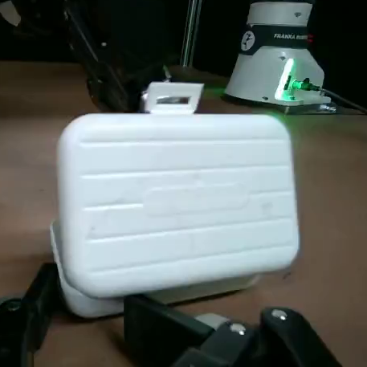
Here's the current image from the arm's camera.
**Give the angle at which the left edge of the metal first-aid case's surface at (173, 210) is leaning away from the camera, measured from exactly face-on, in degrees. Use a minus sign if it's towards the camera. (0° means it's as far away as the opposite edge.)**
-24

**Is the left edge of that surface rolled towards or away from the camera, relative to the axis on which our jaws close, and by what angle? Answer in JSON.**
{"direction": "towards", "degrees": 14}

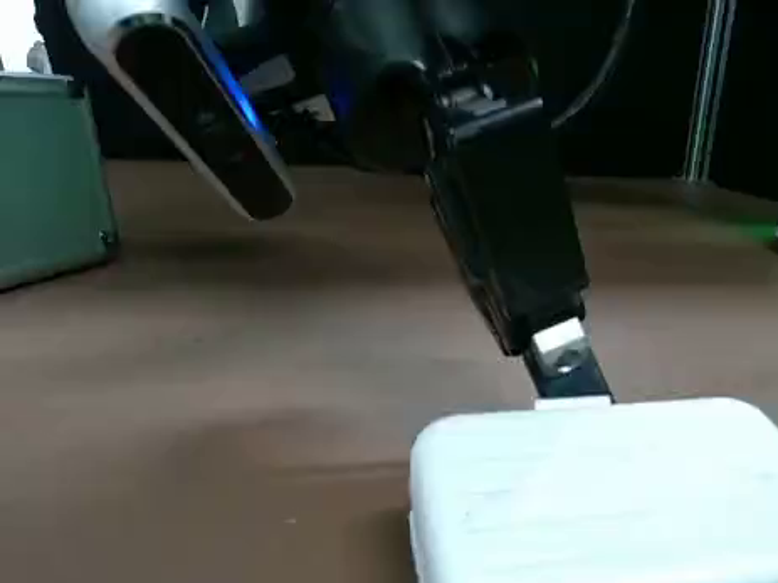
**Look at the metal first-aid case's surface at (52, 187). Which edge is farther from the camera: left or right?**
right

